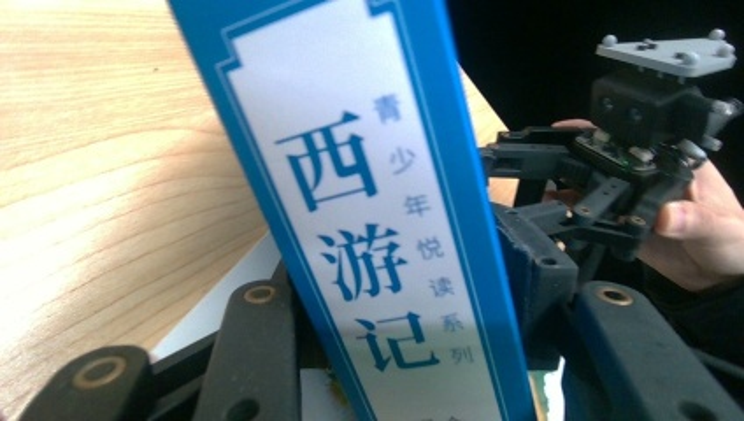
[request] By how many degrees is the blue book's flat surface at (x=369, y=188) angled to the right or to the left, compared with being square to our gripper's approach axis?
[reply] to the left by 4°
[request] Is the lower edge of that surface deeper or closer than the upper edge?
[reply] deeper
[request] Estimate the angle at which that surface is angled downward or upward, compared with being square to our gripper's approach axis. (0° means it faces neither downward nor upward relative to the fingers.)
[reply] downward by 7°
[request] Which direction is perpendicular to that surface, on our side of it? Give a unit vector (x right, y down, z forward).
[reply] x=-0.07, y=0.41, z=-0.91
